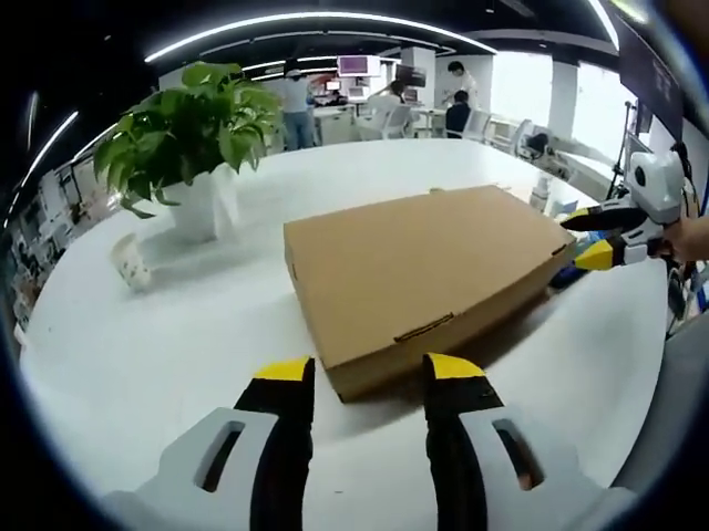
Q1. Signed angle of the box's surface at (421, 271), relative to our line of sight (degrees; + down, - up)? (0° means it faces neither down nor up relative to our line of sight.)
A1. -47

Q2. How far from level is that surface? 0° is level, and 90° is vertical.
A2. 0°

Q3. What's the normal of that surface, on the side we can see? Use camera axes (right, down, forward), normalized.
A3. (-0.05, -0.75, -0.66)

